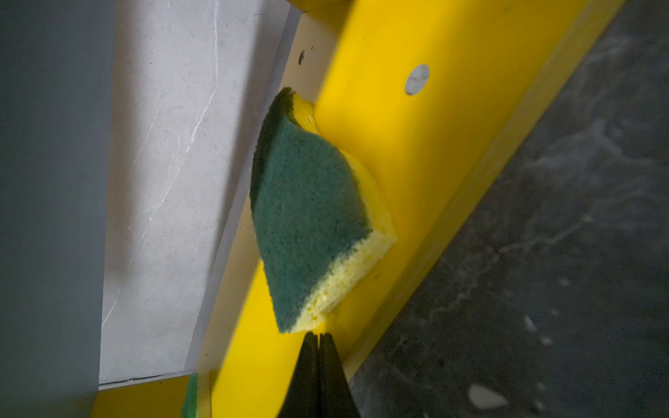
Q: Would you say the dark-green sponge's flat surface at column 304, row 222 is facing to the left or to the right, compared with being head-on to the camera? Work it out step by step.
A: Normal (right, down, forward): x=-0.70, y=-0.15, z=-0.70
Result: left
